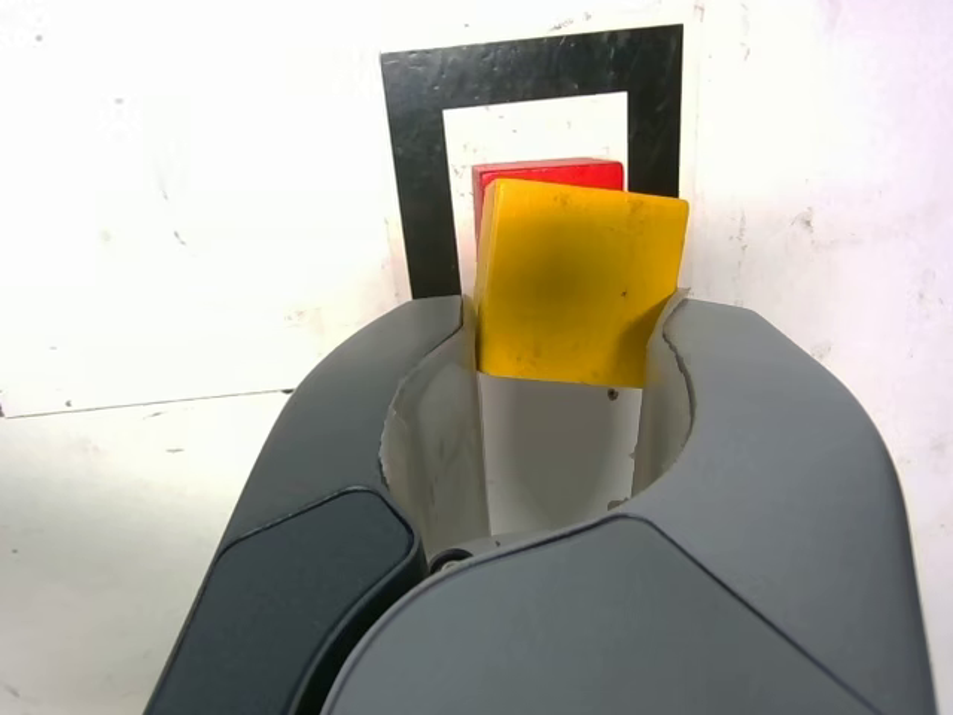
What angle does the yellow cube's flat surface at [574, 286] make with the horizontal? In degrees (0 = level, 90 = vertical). 13°
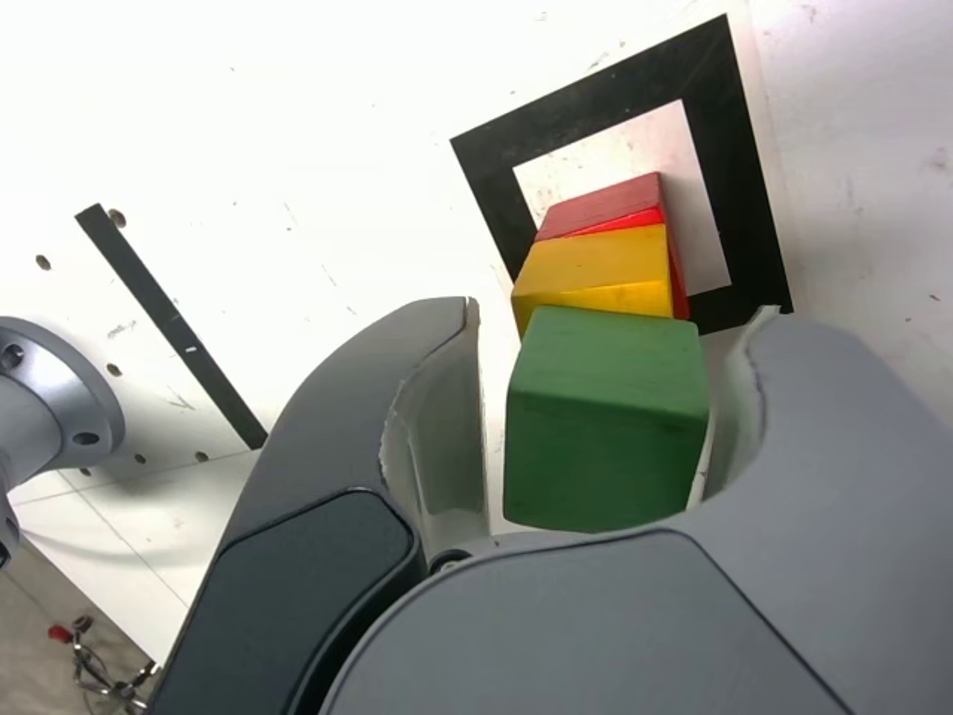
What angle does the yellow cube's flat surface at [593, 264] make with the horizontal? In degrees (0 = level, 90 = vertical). 89°
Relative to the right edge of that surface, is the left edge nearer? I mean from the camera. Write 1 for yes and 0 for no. 0
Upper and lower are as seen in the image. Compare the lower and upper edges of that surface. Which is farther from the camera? upper
